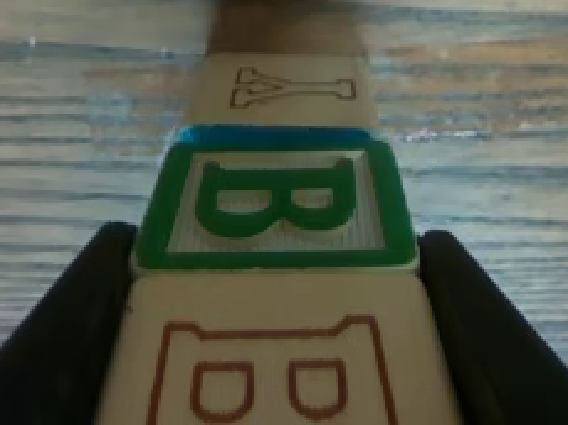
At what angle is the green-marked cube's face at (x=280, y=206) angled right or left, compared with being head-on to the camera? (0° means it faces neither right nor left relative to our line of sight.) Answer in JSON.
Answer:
{"direction": "right", "degrees": 3}
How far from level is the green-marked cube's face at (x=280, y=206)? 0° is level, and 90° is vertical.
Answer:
86 degrees.
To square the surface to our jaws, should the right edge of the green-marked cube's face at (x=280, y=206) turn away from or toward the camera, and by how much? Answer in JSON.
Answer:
{"turn": "toward", "degrees": 2}
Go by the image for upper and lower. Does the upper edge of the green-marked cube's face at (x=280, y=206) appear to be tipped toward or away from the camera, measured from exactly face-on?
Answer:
Away.
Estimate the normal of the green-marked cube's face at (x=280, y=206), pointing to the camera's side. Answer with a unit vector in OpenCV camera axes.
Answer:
(0.03, -0.82, -0.57)
